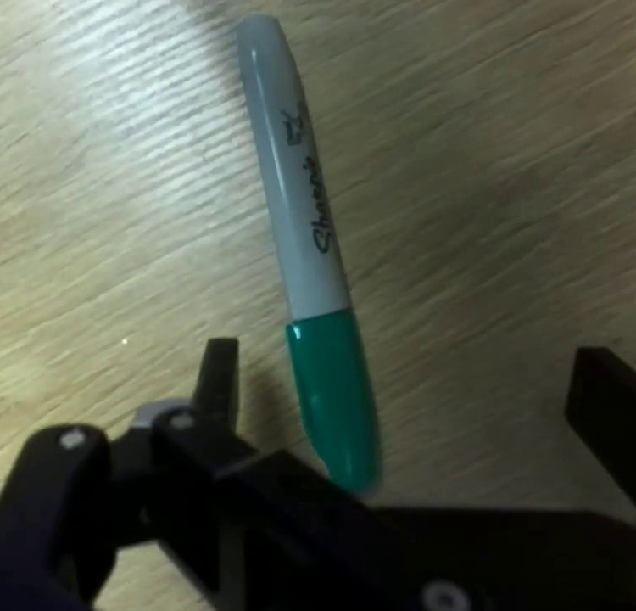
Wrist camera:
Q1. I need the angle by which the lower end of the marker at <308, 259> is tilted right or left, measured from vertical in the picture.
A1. right by 11°

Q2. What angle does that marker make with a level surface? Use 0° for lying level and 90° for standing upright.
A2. 4°

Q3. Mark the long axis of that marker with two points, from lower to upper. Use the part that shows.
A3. <355, 492> and <259, 14>

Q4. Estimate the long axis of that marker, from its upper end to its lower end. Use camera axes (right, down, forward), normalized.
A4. x=0.20, y=0.98, z=-0.01

